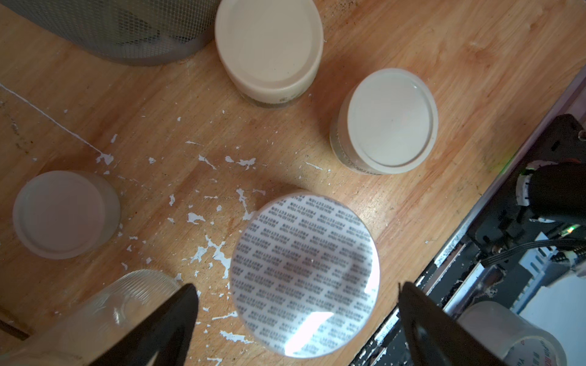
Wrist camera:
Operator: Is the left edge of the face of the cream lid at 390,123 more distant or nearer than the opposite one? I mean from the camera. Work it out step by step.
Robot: Normal (right, down, forward): x=0.10, y=0.09, z=-0.99
Result: Nearer
